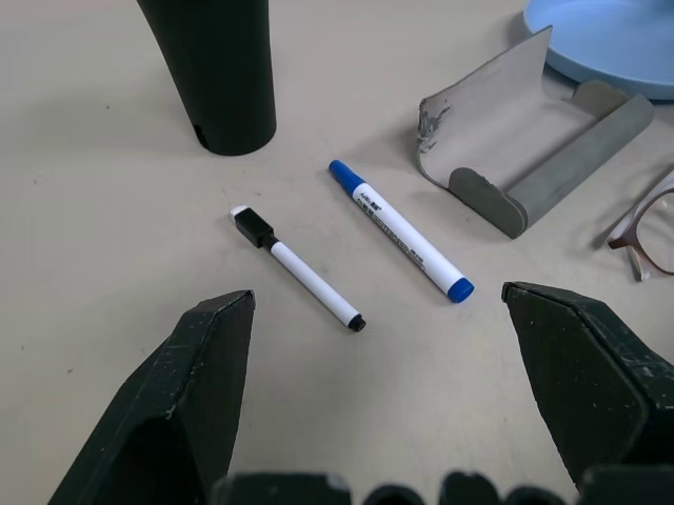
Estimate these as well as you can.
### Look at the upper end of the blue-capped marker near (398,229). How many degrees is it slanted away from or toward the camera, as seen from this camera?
26° away from the camera.

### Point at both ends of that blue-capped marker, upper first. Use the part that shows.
(332,162) and (466,297)

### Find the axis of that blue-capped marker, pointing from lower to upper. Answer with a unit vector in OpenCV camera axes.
(-0.57, -0.67, 0.47)

